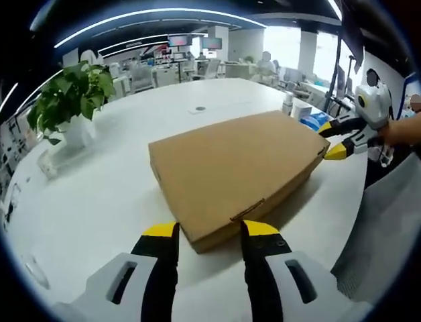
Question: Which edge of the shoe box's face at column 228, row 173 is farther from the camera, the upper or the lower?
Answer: Upper.

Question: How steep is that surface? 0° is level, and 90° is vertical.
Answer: 1°.

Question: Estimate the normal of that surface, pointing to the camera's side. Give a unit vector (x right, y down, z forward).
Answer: [0.02, -0.73, -0.69]

